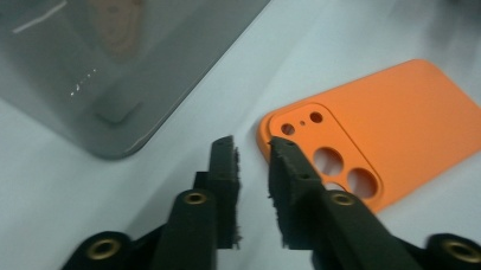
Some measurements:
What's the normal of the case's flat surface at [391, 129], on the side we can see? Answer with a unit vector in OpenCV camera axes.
[0.17, -0.47, -0.87]

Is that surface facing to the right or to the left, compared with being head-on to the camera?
Right

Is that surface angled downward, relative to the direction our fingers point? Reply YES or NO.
NO

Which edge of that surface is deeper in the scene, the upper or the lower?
Upper

